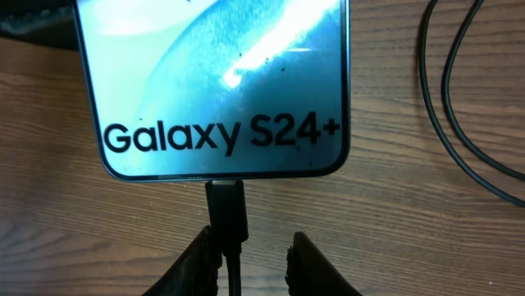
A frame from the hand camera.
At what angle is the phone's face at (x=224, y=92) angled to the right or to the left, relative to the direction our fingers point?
4 degrees left
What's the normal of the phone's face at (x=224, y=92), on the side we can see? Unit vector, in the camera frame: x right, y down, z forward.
[-0.07, 0.21, -0.98]
